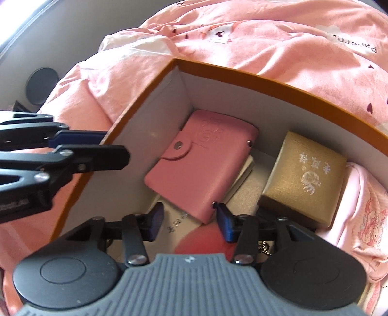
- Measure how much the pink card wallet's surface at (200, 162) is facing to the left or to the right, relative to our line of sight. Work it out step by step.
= Normal (right, down, forward): [-0.28, -0.40, -0.87]
Result: Left by 16 deg.
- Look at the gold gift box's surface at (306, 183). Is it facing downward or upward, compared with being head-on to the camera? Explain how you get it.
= Normal (right, down, forward): [-0.30, -0.36, -0.89]
Result: Up.
